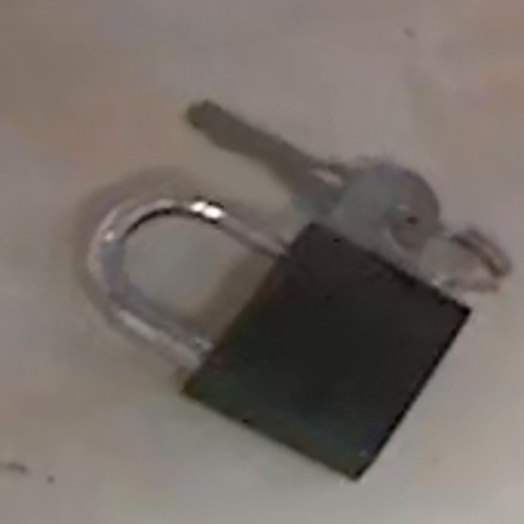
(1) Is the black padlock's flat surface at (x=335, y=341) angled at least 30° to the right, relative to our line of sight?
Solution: no
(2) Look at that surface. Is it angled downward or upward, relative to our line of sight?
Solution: upward
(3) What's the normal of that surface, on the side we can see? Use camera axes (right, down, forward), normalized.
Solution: [0.25, -0.42, -0.87]
